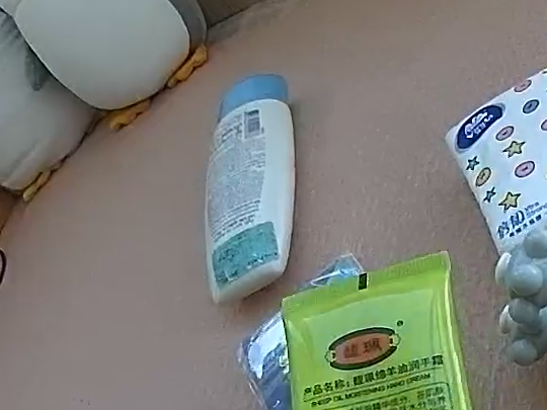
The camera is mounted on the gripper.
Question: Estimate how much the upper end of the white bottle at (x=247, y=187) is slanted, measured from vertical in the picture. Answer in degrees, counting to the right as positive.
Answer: 1

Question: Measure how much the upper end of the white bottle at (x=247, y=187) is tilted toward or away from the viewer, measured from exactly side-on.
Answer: away by 46°

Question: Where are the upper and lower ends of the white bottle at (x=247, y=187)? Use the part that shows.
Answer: (x=252, y=74) and (x=247, y=301)

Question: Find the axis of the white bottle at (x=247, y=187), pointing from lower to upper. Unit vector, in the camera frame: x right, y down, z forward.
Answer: x=-0.03, y=-0.73, z=0.68

